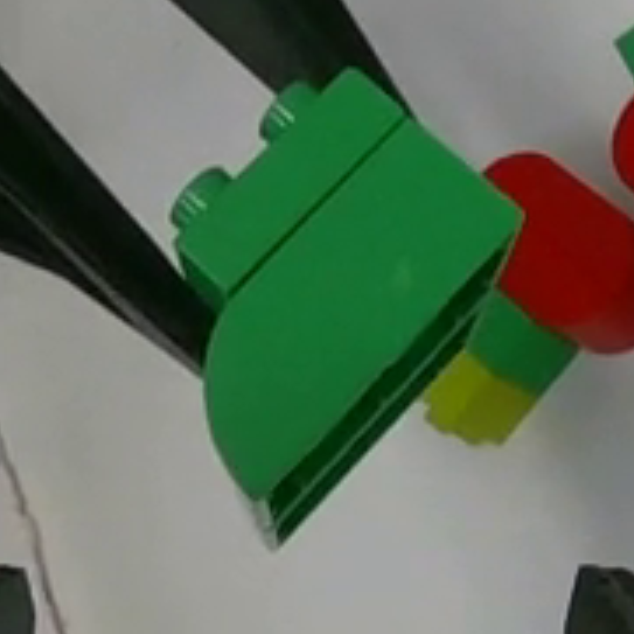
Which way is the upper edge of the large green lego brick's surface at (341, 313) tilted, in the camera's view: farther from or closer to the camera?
Farther
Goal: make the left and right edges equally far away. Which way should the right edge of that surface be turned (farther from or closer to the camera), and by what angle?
0°
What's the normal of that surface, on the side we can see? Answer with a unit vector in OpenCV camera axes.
x=-0.01, y=-0.29, z=-0.96
